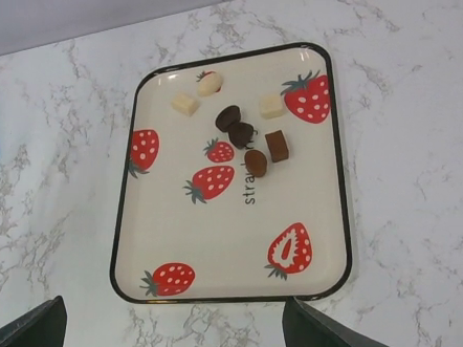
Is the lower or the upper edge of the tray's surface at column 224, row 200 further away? the upper edge
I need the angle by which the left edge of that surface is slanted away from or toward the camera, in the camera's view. away from the camera by 13 degrees
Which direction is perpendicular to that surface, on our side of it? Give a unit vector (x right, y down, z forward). [-0.18, -0.54, -0.82]
